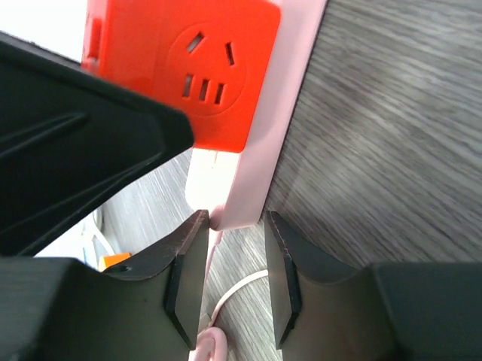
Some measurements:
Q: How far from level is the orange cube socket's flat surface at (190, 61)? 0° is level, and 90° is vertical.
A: 90 degrees
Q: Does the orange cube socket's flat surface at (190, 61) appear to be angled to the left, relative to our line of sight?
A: no
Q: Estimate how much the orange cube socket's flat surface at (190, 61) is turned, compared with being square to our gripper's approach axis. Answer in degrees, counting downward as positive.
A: -20
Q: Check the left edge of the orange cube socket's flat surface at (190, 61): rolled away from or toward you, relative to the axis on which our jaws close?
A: toward me
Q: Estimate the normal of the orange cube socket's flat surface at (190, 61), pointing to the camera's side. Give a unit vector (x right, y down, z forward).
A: x=0.54, y=0.43, z=-0.72
